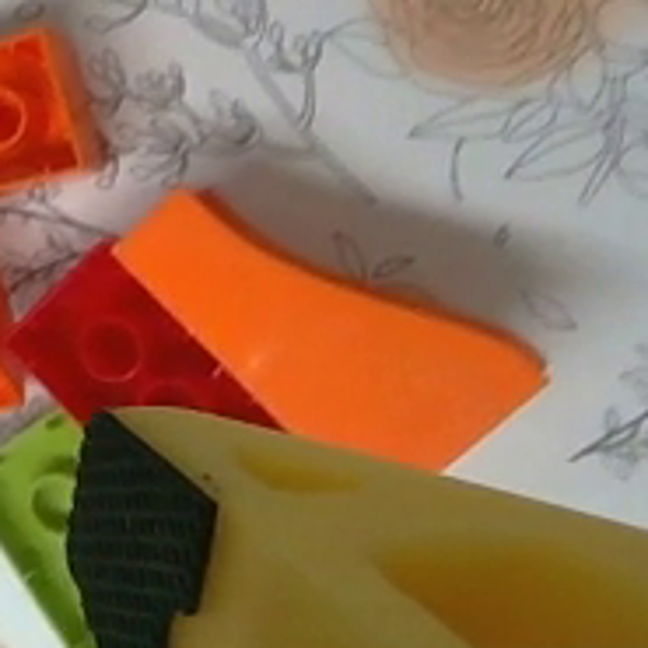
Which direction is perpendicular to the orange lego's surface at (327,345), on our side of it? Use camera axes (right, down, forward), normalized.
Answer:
[-0.11, 0.07, -0.99]
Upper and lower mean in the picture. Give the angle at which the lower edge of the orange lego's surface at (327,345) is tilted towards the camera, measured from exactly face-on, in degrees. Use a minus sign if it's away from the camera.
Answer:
-5
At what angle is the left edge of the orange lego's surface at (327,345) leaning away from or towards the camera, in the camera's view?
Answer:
6° away
